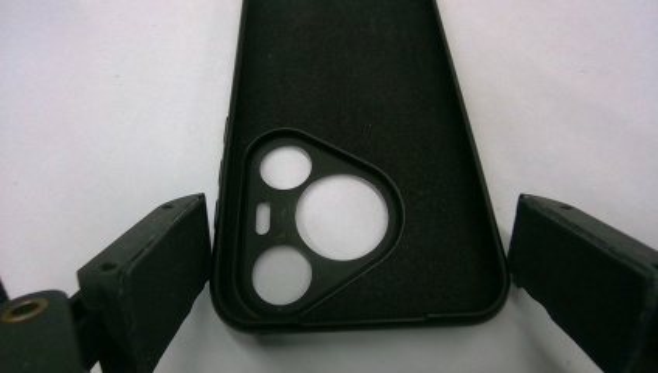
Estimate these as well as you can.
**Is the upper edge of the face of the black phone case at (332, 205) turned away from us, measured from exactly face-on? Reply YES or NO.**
YES

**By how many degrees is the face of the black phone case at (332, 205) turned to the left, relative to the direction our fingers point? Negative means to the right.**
3

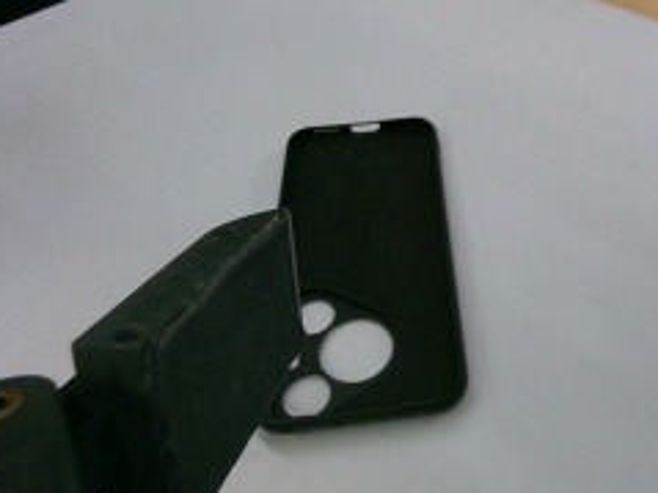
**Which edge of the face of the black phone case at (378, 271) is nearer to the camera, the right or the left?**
The right edge.

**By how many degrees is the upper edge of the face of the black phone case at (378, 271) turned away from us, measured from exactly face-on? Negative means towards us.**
37

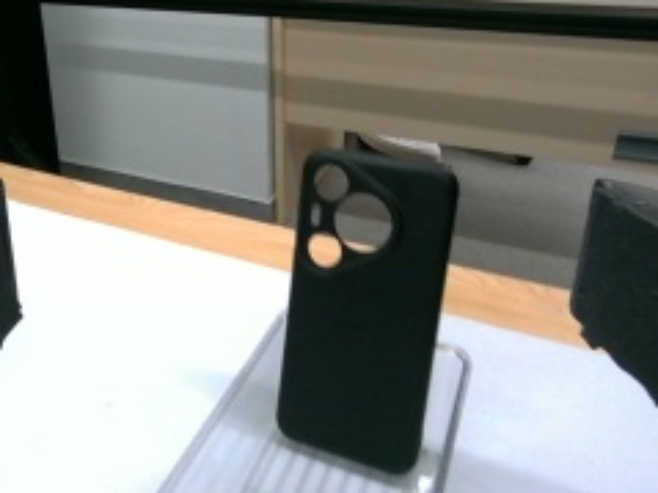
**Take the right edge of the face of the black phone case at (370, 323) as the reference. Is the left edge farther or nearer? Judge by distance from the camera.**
Farther.

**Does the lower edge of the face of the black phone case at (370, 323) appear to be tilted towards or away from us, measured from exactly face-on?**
Away from us.

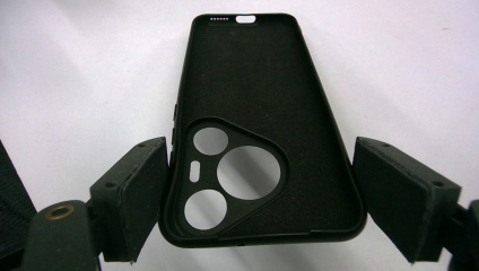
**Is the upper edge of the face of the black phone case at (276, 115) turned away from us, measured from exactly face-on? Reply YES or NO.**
YES

